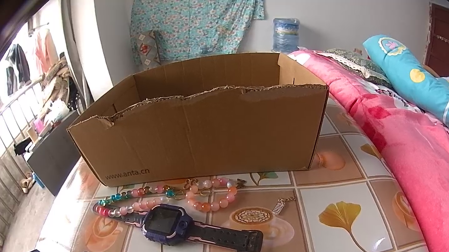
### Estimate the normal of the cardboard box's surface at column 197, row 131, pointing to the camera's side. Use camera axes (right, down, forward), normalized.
x=-0.02, y=0.52, z=-0.85

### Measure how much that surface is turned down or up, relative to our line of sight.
Down by 33°

